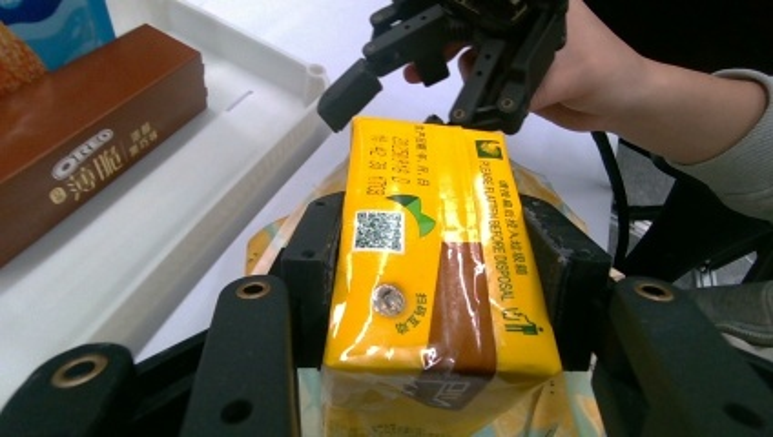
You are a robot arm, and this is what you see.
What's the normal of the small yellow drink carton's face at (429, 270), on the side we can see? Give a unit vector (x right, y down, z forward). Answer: (0.10, -0.59, -0.80)
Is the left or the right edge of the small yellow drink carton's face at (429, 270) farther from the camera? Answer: Right
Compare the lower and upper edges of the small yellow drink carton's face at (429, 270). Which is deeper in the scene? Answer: Upper
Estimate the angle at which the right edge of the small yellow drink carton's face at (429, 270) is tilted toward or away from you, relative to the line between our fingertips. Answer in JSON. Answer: {"direction": "away", "degrees": 6}
